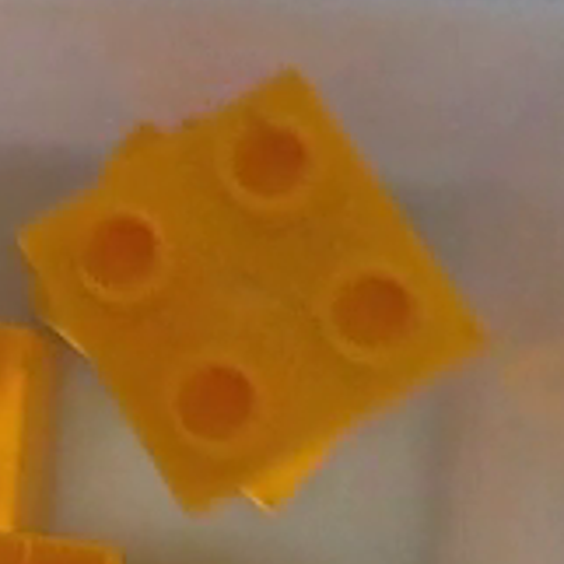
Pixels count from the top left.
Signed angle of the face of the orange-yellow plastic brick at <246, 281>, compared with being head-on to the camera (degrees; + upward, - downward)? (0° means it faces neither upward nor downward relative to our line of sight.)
4

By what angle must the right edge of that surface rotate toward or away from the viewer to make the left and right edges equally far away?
0 deg.

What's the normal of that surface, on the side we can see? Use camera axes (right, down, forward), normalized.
[0.02, -0.06, -1.00]

